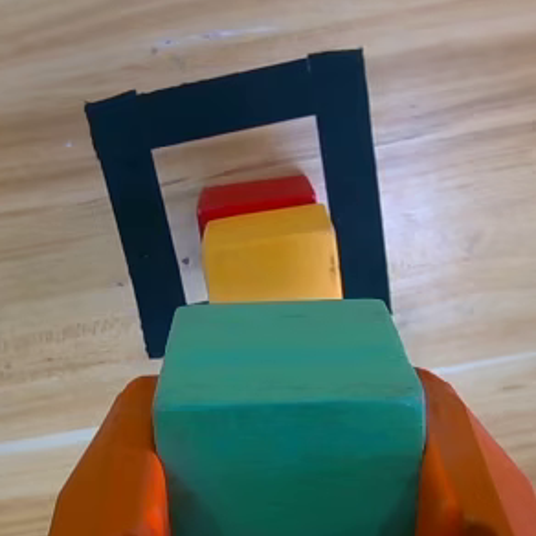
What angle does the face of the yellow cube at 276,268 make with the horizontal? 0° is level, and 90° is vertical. 5 deg.
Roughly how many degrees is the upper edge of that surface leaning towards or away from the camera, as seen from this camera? 15 deg towards.
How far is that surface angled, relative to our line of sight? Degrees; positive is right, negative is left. -2
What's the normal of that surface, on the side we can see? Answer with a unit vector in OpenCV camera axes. x=-0.04, y=0.26, z=-0.96
